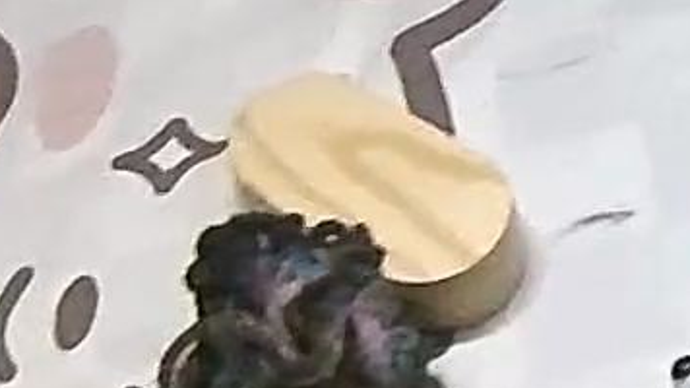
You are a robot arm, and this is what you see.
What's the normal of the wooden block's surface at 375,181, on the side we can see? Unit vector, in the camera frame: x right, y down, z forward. (-0.27, -0.58, -0.77)
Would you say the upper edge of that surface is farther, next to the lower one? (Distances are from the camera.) Yes.
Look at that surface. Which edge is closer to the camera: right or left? The right edge.
